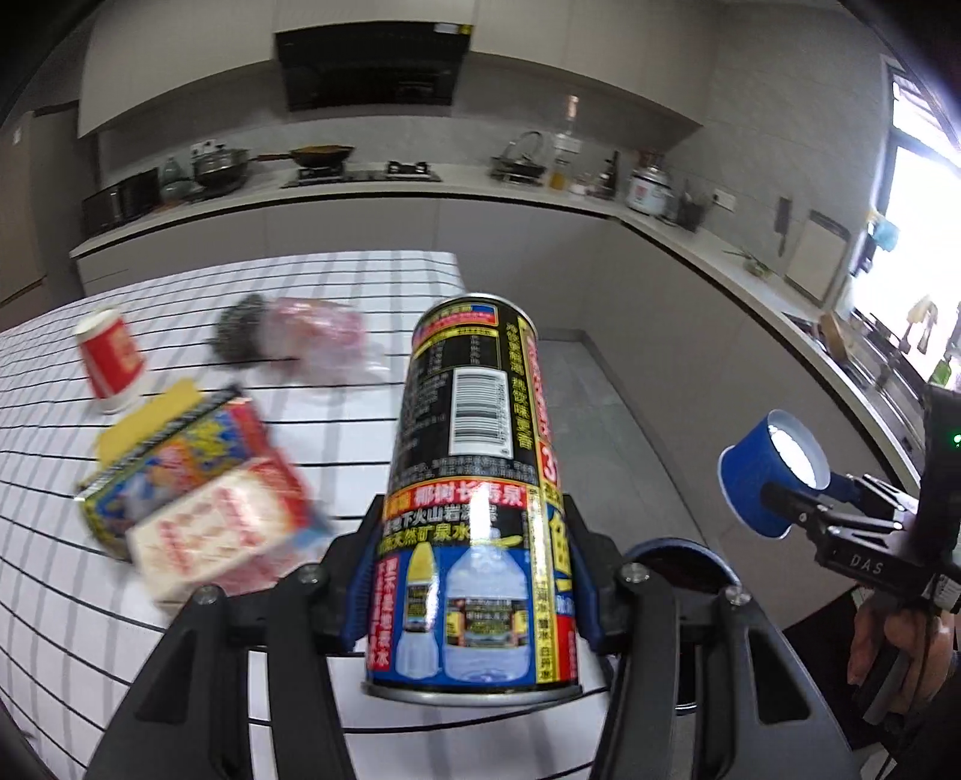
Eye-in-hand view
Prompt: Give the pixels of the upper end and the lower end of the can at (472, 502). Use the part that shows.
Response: (464, 294) and (480, 707)

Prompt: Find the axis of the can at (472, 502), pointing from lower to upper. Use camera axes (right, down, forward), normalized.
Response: (-0.05, -0.74, 0.67)

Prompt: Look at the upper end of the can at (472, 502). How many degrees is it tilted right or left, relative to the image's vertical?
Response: left by 2°

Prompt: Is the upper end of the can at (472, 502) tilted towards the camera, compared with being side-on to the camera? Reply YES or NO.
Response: NO

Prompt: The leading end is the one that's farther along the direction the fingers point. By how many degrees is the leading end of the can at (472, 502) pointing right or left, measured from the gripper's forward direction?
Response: left by 2°

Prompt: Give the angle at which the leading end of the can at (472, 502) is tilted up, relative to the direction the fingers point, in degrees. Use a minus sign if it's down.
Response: 36

